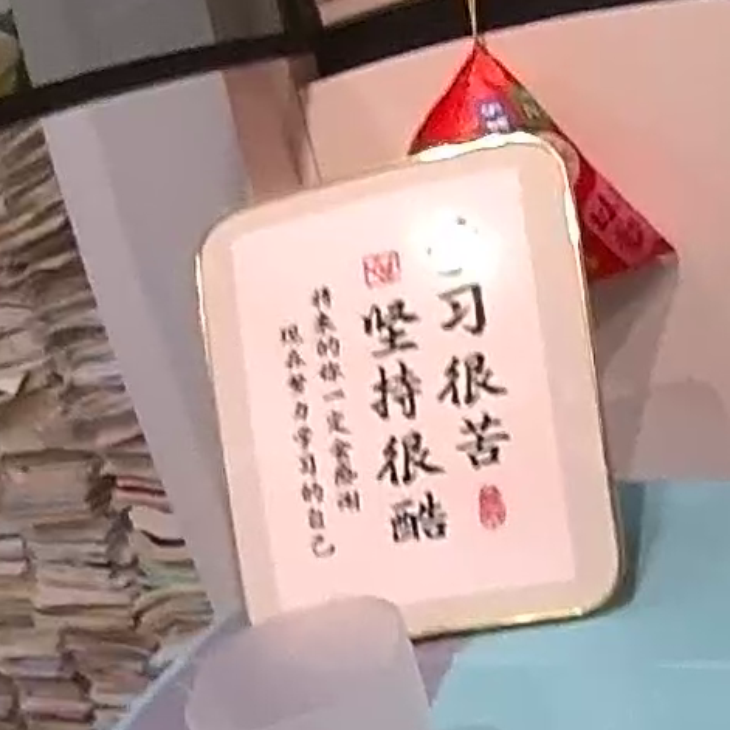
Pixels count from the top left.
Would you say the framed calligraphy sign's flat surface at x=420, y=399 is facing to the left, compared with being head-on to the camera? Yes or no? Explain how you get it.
Normal (right, down, forward): (-0.33, -0.14, -0.93)
Result: Yes.
